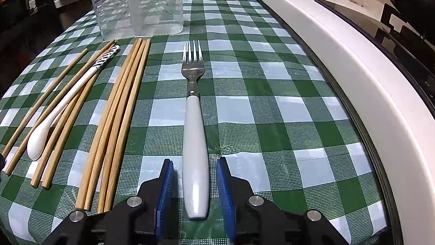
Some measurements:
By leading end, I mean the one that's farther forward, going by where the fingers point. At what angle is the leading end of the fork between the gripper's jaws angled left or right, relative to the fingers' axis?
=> 2 degrees left.
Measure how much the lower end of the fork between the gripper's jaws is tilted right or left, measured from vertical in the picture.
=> 2 degrees right.
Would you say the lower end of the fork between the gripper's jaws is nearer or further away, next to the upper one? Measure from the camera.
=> Nearer.
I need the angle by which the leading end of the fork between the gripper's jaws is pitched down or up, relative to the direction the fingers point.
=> 31 degrees up.
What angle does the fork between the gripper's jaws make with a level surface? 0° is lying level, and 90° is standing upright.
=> 3 degrees.
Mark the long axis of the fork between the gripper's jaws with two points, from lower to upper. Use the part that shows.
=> (197, 220) and (191, 41)
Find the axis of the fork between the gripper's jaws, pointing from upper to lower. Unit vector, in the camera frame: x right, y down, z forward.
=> (0.11, 0.73, -0.67)
